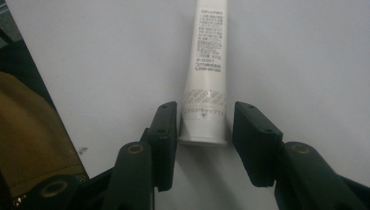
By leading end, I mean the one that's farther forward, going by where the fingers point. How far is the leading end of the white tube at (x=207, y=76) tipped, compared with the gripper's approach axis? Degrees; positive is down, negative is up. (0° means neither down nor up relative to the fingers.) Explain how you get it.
Ends: upper (x=213, y=0); lower (x=200, y=146)
Axis, lower to upper (right, down, forward): [0.11, -0.96, 0.27]
Fingers: [0.00, -0.31, 0.95]
Result: -56
